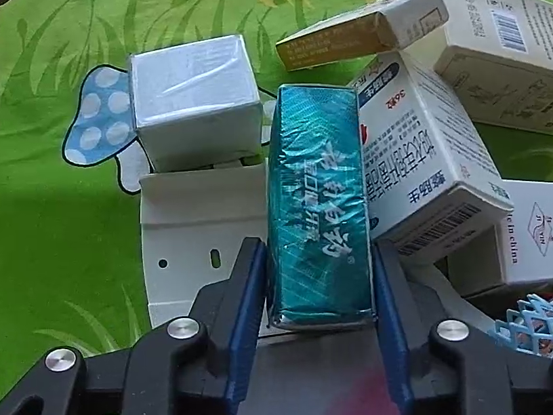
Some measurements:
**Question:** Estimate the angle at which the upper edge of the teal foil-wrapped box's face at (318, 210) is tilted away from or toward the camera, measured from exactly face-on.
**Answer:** Away by 16 degrees.

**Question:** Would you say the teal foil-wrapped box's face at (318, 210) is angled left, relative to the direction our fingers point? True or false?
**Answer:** False.

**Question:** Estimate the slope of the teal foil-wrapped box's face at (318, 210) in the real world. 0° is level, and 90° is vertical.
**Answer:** 2 degrees.

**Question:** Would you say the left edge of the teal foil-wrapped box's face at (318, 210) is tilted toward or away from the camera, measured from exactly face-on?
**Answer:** Toward.

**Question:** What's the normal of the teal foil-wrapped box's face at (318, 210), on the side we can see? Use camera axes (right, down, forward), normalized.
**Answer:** x=0.09, y=-0.27, z=-0.96

